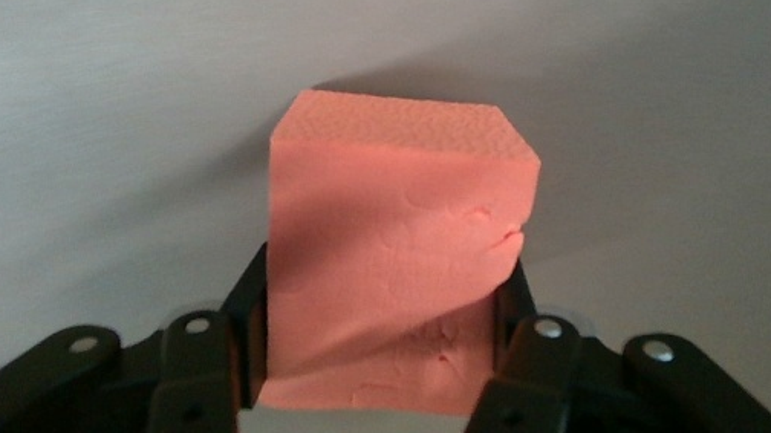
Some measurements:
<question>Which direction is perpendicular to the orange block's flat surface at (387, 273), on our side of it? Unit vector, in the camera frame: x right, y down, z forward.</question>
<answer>x=-0.03, y=0.41, z=-0.91</answer>
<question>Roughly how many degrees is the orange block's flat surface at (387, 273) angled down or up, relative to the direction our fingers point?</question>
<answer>Down by 6 deg.</answer>
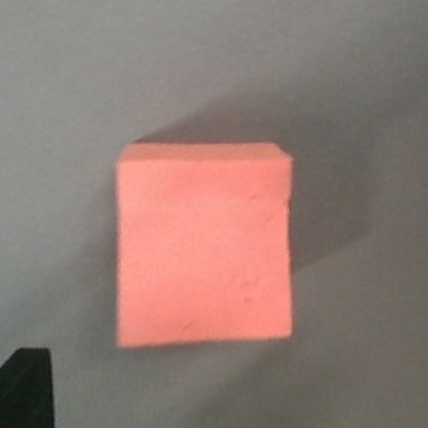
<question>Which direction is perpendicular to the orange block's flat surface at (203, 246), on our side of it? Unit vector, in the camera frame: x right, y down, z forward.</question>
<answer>x=0.02, y=0.12, z=-0.99</answer>
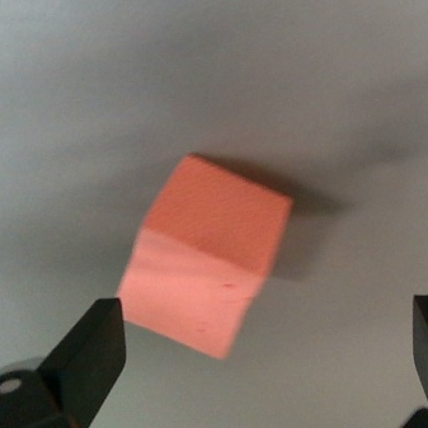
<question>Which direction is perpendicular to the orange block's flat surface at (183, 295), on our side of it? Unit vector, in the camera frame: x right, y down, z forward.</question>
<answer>x=-0.31, y=0.53, z=-0.79</answer>
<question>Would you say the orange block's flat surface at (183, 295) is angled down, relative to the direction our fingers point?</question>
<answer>Yes.</answer>
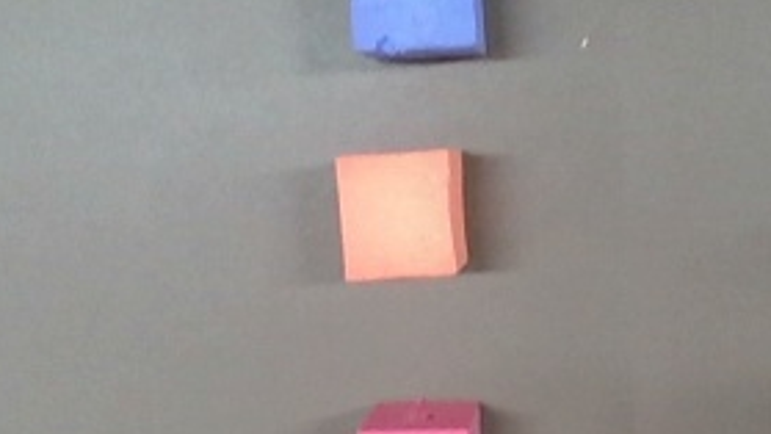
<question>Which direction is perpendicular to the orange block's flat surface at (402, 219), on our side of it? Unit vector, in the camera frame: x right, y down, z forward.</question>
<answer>x=-0.17, y=0.06, z=-0.98</answer>
